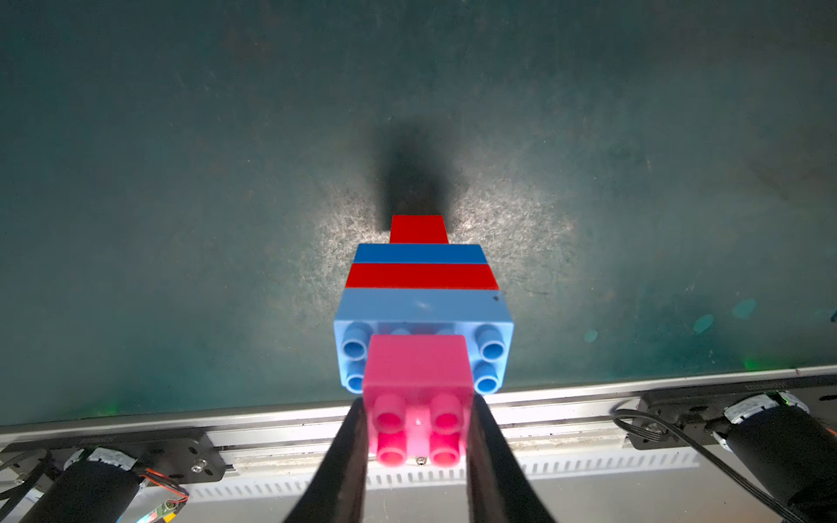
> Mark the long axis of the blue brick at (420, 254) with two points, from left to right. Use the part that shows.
(353, 253) and (487, 254)
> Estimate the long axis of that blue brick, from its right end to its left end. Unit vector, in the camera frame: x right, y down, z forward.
(-1.00, -0.01, -0.10)
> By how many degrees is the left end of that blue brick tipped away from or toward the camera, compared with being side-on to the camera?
6 degrees toward.
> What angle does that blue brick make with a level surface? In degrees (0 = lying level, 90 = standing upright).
4 degrees.
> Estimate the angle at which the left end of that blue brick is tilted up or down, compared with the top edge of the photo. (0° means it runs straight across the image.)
1 degree up.
